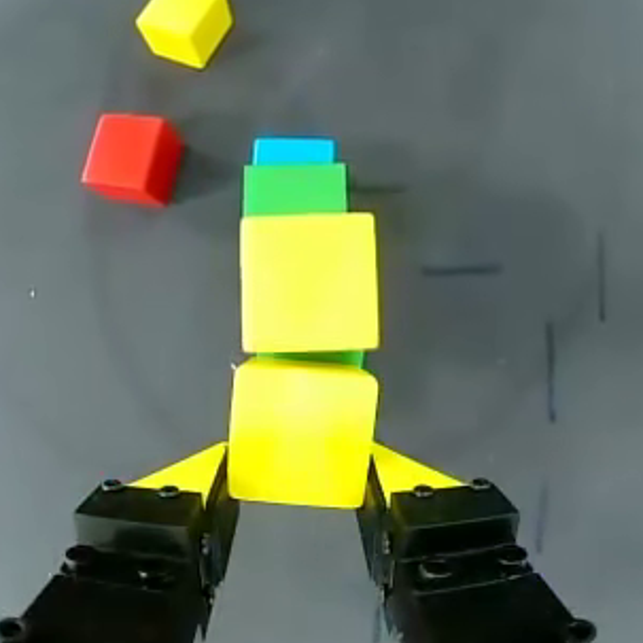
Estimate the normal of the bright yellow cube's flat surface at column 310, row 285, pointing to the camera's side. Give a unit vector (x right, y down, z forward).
(-0.01, 0.04, -1.00)
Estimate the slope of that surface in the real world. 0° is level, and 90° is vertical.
1°
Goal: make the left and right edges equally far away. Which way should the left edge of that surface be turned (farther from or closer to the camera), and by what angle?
turn it 2° closer to the camera
